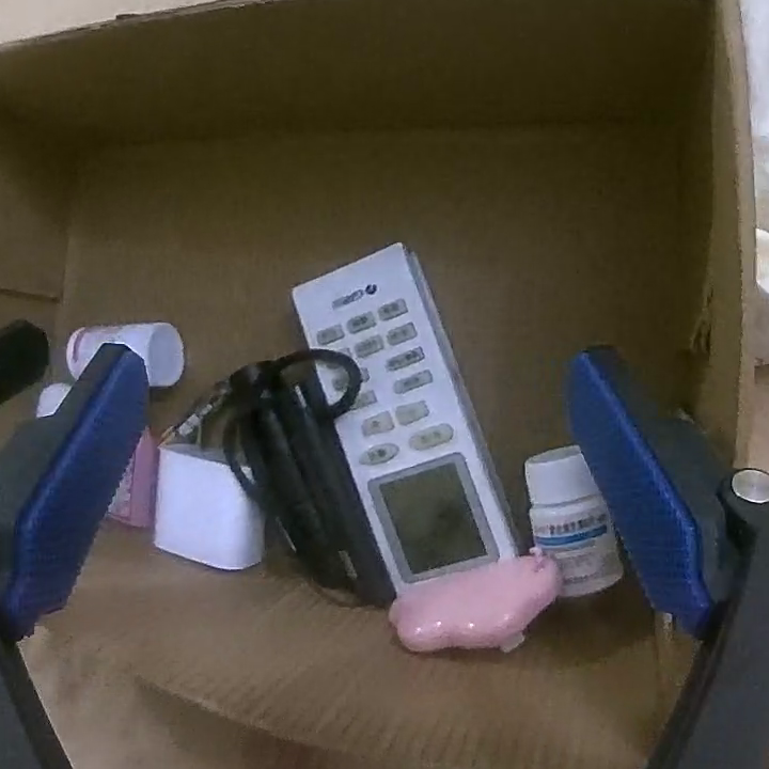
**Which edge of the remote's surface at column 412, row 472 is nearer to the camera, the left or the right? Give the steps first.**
Normal (right, down, forward): x=-0.30, y=0.05, z=-0.95
Result: the right edge

